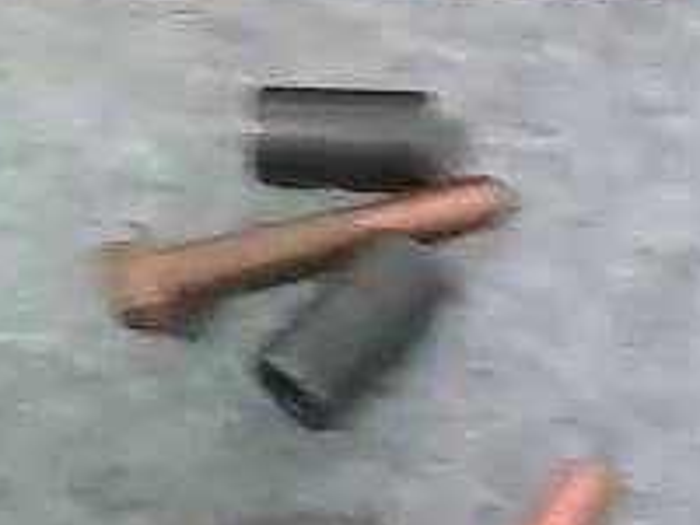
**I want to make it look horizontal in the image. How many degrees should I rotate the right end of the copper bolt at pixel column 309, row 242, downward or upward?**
Turn it 16 deg downward

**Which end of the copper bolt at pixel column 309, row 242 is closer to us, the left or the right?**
The left end

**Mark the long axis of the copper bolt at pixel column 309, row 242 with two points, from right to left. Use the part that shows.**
column 506, row 186 and column 112, row 298

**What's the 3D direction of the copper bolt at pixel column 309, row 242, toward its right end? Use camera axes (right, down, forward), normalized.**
(0.94, -0.27, 0.23)

